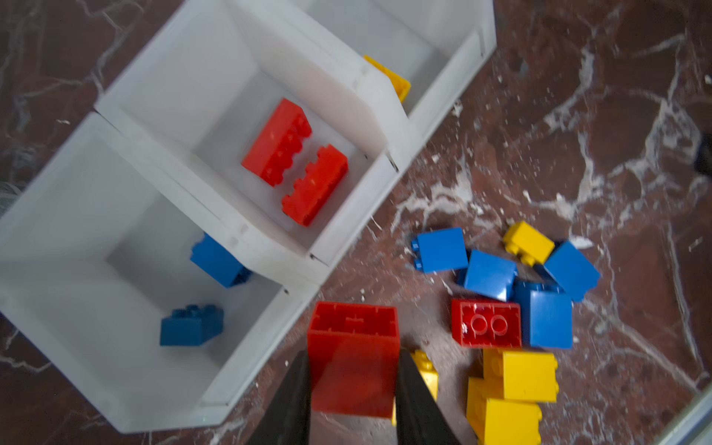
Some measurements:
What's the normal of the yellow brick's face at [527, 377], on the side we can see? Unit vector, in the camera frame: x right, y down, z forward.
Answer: (-0.01, -0.10, -0.99)
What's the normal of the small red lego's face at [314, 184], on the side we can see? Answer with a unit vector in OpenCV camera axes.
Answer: (0.00, -0.09, -1.00)
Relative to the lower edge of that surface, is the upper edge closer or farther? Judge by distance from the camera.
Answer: Farther.
